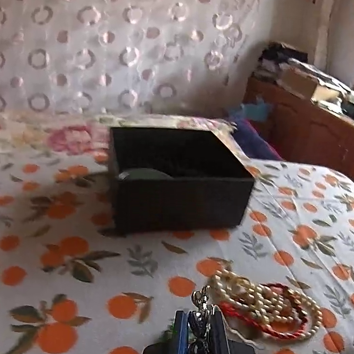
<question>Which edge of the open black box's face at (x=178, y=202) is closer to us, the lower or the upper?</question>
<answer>upper</answer>
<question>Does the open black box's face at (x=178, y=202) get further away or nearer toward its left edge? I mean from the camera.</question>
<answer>nearer</answer>
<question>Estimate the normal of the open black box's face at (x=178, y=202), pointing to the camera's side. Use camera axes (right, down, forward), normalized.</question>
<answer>(0.25, 0.51, -0.83)</answer>
